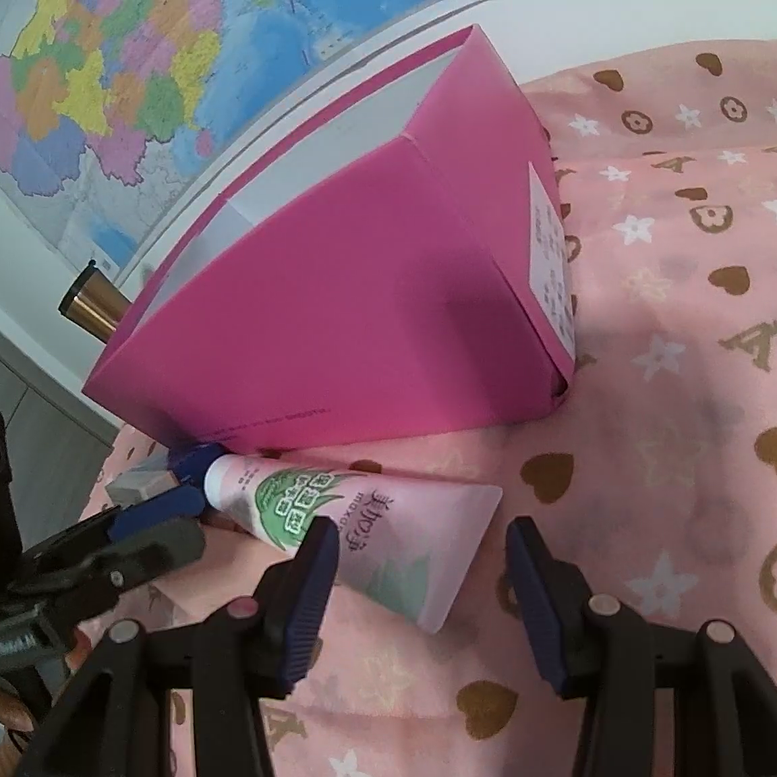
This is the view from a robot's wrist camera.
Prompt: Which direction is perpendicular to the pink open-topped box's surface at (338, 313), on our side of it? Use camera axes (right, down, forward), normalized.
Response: x=-0.22, y=0.82, z=-0.52

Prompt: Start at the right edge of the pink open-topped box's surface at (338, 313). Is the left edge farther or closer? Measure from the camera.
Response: Farther.

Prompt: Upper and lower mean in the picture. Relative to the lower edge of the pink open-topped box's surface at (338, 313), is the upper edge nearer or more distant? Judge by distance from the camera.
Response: Nearer.

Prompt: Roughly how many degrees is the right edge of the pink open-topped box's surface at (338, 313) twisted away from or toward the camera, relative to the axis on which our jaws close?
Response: 10° toward the camera.

